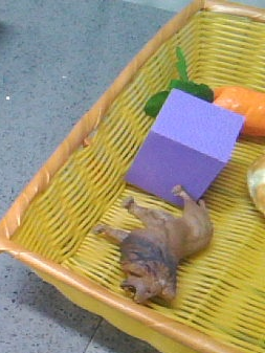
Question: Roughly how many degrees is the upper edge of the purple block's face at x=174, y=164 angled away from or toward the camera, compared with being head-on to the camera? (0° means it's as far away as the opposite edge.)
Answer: Toward the camera by 37°.

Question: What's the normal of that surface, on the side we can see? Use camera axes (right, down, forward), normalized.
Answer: [-0.33, 0.59, -0.74]

